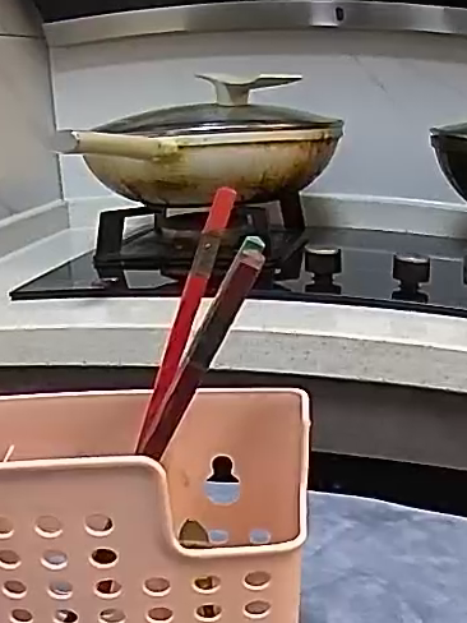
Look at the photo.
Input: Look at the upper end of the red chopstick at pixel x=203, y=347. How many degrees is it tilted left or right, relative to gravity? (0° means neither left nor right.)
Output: right by 26 degrees
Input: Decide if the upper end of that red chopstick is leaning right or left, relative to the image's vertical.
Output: right
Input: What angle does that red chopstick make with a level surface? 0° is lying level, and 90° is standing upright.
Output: 63 degrees
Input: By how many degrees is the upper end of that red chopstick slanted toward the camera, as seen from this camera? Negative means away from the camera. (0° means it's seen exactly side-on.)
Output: 22
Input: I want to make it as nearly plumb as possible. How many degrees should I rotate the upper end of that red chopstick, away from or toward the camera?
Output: turn it away from the camera by 6 degrees
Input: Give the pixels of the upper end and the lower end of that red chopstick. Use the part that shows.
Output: x=260, y=239 and x=148, y=458
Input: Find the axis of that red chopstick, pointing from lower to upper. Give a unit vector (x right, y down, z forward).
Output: [0.43, -0.85, -0.32]
